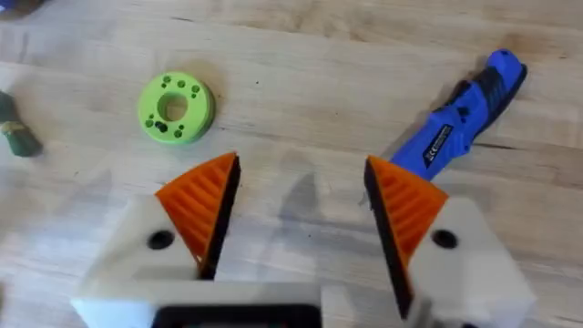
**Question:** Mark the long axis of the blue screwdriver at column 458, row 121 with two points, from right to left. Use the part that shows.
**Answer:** column 521, row 59 and column 405, row 174

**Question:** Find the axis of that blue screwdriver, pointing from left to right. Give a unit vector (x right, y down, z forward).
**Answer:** (0.72, -0.69, 0.05)

